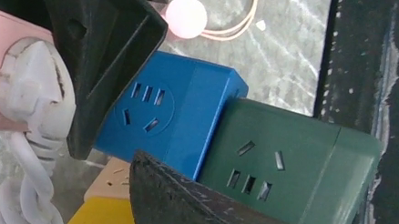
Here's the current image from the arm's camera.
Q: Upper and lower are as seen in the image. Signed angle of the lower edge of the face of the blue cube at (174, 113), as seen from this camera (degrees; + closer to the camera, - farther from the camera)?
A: 8
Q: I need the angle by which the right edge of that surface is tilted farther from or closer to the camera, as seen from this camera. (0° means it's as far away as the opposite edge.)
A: 15 deg closer
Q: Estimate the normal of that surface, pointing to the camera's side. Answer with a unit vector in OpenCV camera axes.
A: [-0.20, -0.13, -0.97]
